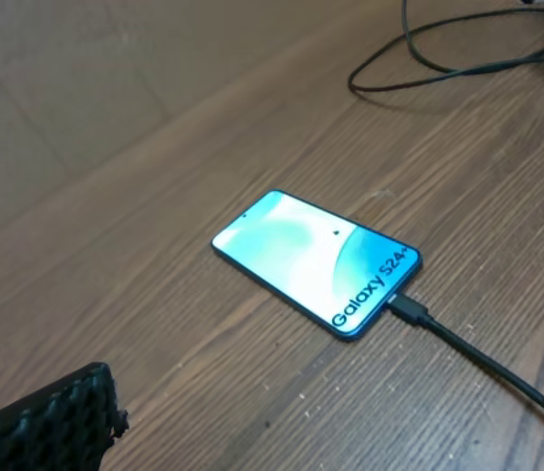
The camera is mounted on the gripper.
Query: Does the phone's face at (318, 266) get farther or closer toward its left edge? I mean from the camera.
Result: farther
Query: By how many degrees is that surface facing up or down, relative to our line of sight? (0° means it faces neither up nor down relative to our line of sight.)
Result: 42 deg up
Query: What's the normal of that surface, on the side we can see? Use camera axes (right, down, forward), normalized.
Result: x=-0.39, y=-0.69, z=-0.61
